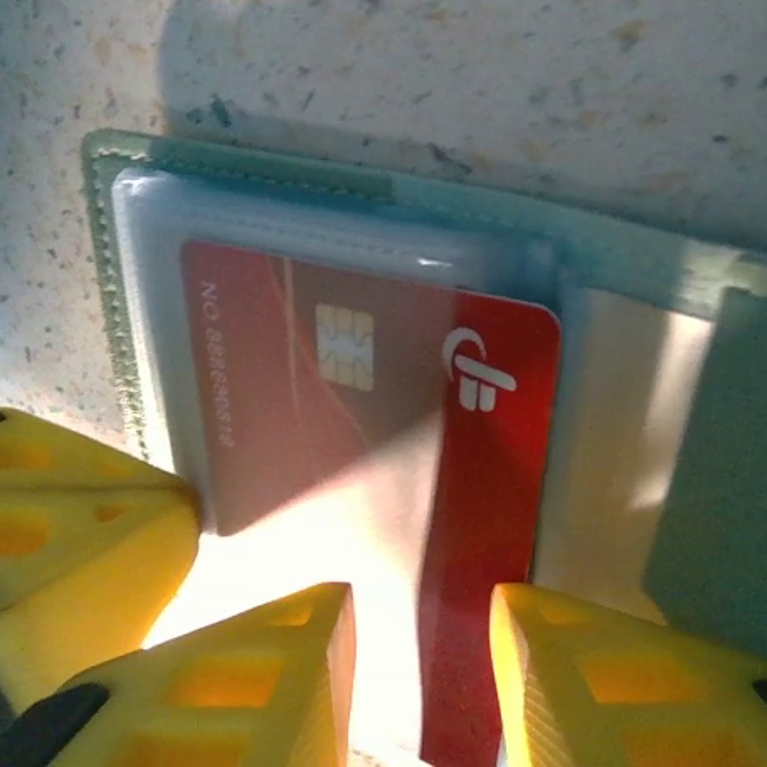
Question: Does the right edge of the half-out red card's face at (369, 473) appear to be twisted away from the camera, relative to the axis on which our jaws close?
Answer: No

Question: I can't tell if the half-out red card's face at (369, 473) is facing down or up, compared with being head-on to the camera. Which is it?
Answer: Down

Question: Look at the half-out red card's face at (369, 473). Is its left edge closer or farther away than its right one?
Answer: Farther away

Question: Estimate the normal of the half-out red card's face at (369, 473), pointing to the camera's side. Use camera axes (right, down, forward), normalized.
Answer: x=-0.53, y=0.38, z=-0.76

